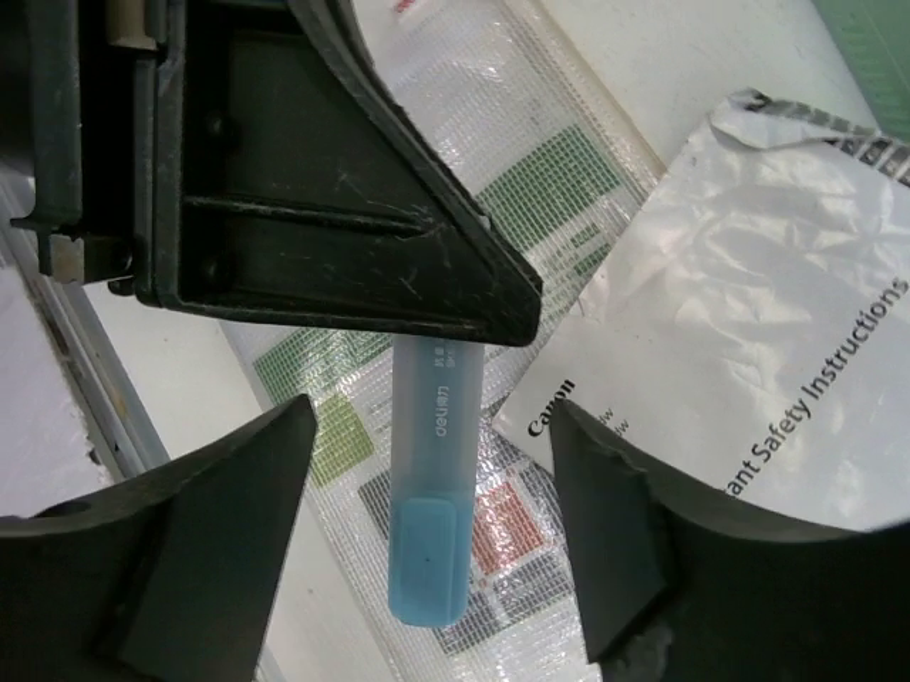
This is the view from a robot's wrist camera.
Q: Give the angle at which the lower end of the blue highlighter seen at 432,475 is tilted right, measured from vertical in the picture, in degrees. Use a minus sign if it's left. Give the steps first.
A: Ends: lower 426,627; upper 437,337
Result: -2
